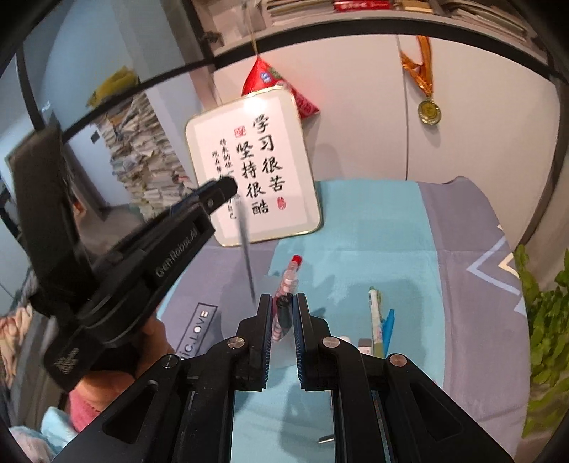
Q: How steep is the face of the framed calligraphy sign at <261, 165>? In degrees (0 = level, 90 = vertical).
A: 65°.
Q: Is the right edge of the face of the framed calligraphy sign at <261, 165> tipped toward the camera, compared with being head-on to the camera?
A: Yes.
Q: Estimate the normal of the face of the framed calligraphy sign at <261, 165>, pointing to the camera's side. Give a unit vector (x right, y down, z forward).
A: x=-0.13, y=0.33, z=-0.93
